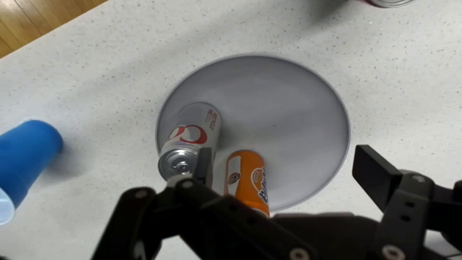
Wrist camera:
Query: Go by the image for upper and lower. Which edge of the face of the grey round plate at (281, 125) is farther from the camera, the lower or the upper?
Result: the lower edge
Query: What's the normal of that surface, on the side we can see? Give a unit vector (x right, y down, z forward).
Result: x=-0.06, y=0.53, z=-0.84
